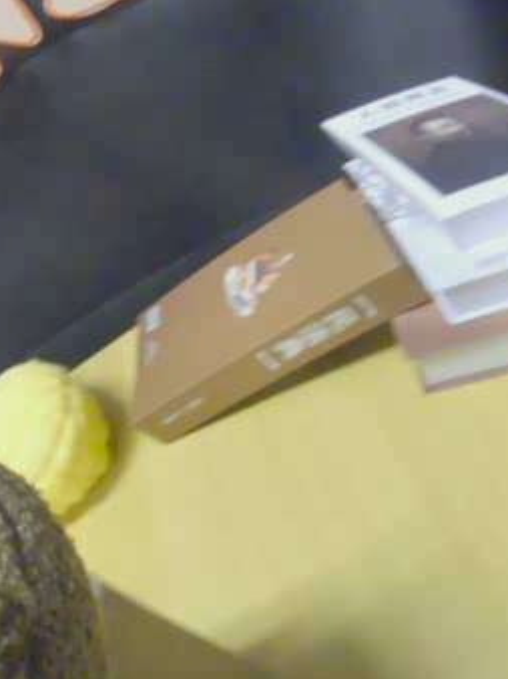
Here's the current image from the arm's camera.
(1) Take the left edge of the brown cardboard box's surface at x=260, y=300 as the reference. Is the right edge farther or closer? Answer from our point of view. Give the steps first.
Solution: Normal (right, down, forward): x=-0.64, y=-0.58, z=-0.50
Result: closer
